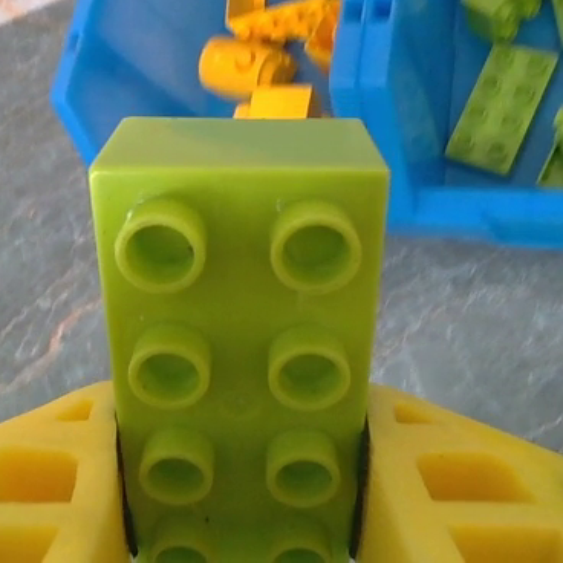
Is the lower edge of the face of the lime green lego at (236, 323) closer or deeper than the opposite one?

Deeper.

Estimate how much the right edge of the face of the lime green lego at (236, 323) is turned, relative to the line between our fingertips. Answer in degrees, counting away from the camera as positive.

-1

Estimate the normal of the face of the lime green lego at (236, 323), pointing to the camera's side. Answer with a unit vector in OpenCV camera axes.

x=0.03, y=0.47, z=-0.88

